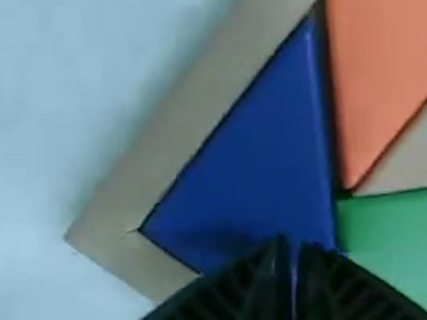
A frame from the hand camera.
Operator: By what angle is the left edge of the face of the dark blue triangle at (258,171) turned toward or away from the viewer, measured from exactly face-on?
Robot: away by 7°
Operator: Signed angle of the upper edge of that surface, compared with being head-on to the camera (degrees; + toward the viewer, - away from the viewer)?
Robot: 11
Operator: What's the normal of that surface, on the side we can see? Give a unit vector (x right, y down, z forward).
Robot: [-0.18, 0.17, -0.97]
